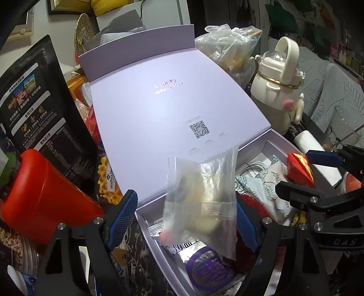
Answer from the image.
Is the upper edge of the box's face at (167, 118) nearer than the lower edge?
No
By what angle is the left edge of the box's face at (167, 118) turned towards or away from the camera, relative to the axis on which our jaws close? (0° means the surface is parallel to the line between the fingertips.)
Towards the camera by 4 deg
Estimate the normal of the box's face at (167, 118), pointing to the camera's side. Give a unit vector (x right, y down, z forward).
(0.09, -0.34, -0.93)
